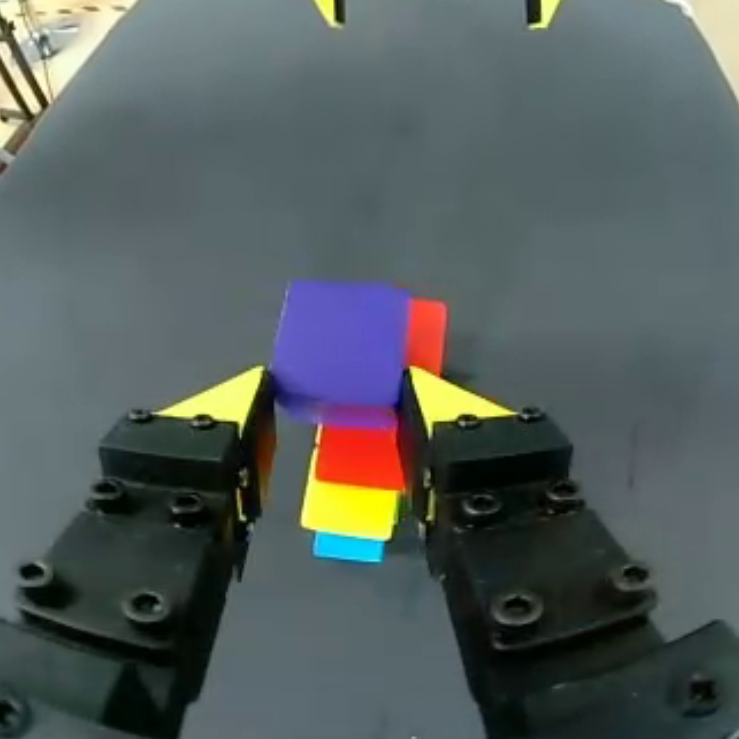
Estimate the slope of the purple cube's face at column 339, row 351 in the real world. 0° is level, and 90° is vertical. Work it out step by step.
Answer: Normal (right, down, forward): (0.00, -0.28, -0.96)
Up: (0.01, -0.28, -0.96)
Result: 1°.
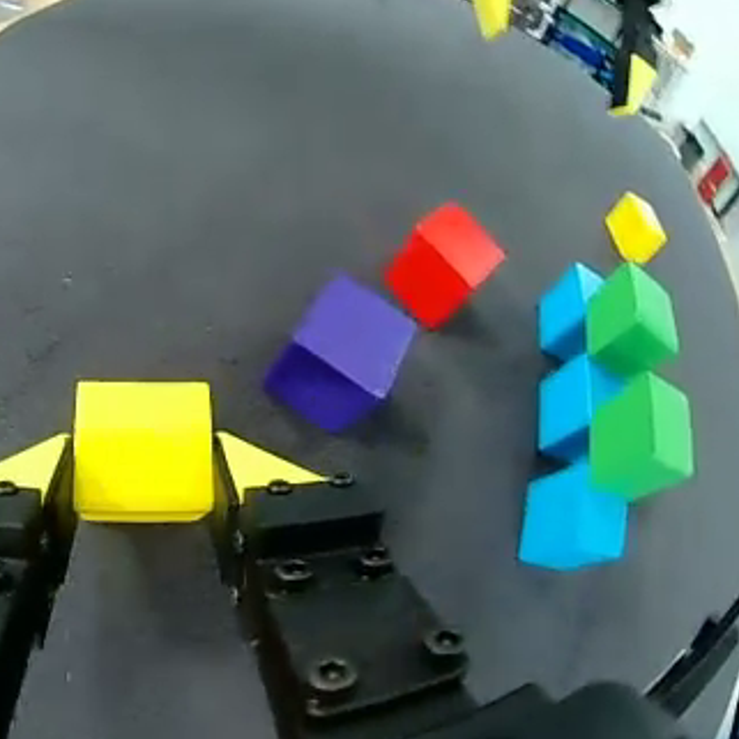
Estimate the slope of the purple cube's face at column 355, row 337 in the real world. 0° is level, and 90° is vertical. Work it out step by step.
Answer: Normal (right, down, forward): (0.44, -0.42, -0.79)
Up: (0.44, -0.41, -0.80)
Result: 1°.
